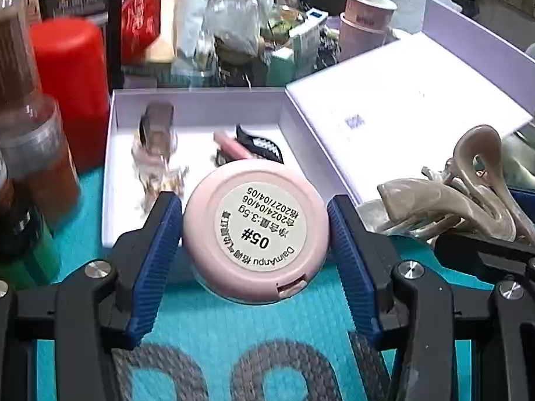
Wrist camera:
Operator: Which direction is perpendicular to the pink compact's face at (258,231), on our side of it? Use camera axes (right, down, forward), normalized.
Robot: [0.21, -0.35, -0.91]
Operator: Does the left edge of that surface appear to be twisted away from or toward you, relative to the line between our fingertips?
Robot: Toward
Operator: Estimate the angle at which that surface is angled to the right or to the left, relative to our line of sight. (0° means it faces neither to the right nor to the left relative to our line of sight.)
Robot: 12° right
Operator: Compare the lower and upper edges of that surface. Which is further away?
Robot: Upper
